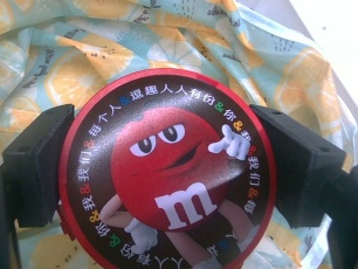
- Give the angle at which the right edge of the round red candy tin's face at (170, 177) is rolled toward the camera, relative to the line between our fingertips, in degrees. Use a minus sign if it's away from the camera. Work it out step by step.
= Normal (right, down, forward): x=0.18, y=-0.07, z=-0.98
Line between the fingertips: x=0.99, y=0.00, z=0.14
Result: -2
